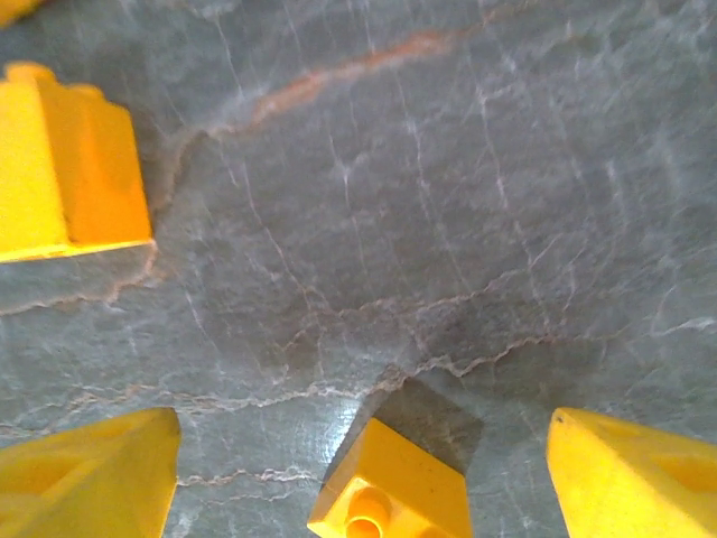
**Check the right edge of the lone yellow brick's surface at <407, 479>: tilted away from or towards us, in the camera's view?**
Away.

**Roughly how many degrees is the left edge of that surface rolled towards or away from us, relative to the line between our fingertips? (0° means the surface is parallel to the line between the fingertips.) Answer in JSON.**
{"direction": "towards", "degrees": 28}

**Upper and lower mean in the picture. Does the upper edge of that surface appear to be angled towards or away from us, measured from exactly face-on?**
Away.

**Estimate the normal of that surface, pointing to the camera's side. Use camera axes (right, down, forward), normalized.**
[0.46, -0.83, -0.31]

